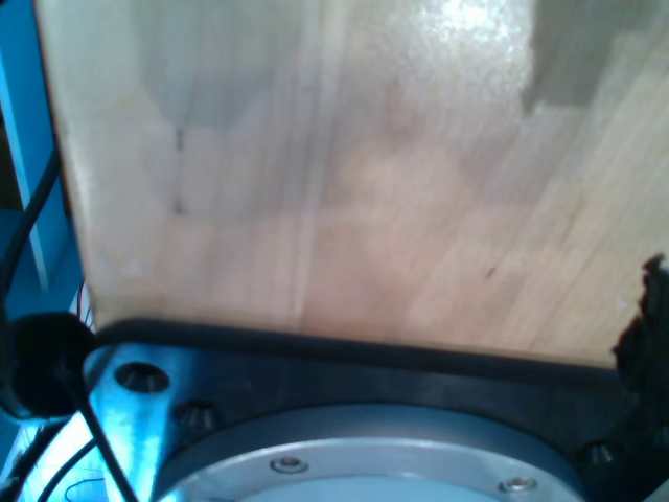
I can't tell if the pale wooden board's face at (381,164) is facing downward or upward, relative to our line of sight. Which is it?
down
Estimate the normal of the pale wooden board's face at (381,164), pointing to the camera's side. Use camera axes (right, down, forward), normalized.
x=-0.01, y=0.68, z=-0.73
